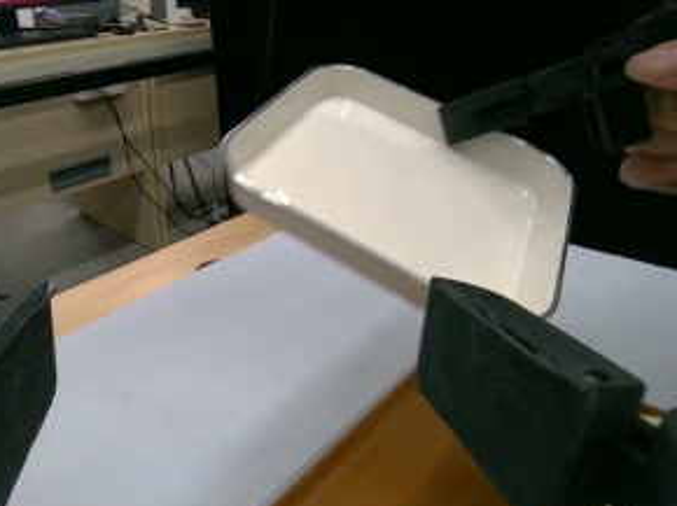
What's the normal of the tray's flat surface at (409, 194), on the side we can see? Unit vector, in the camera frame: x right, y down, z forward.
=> [0.37, -0.64, -0.68]
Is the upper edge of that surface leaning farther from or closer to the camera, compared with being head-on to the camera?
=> Farther from the camera
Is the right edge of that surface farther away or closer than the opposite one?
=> Farther away
